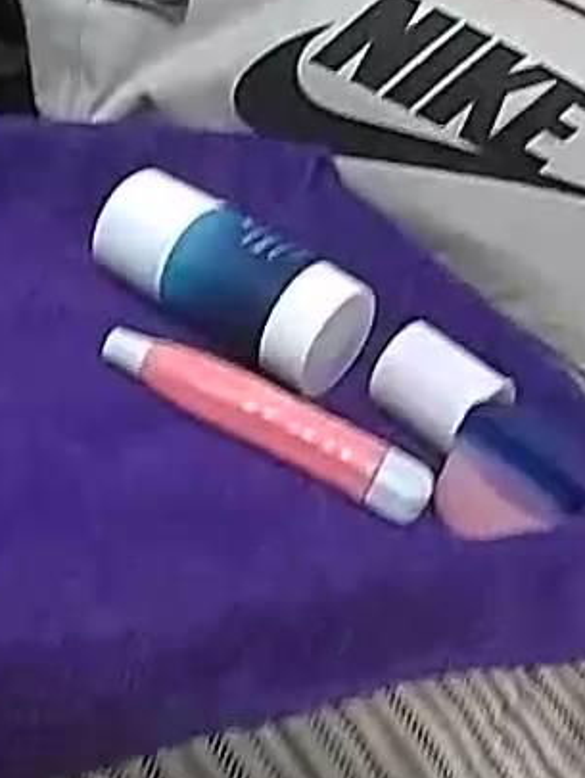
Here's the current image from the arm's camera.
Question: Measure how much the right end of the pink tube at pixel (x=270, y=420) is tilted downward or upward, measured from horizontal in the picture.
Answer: Down by 26°

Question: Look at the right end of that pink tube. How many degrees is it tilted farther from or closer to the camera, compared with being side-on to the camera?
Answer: Closer by 6°

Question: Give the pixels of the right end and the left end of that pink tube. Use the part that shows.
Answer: (x=431, y=505) and (x=105, y=343)

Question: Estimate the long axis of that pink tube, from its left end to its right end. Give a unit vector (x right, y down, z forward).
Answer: (0.90, 0.43, -0.09)

